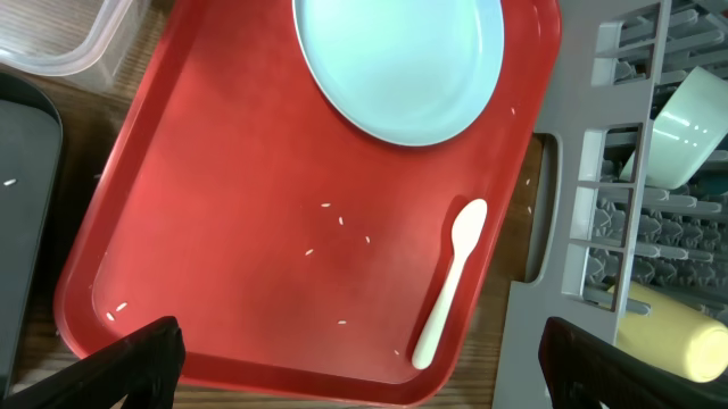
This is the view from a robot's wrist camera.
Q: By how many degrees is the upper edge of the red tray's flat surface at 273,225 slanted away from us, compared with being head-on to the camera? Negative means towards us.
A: -7
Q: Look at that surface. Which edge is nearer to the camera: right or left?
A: The left edge.
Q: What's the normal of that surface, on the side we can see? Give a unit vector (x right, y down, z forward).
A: (0.44, 0.07, -0.89)
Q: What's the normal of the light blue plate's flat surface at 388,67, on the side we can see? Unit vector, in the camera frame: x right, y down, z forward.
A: (0.44, 0.07, -0.89)
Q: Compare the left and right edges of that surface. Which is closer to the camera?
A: The left edge.
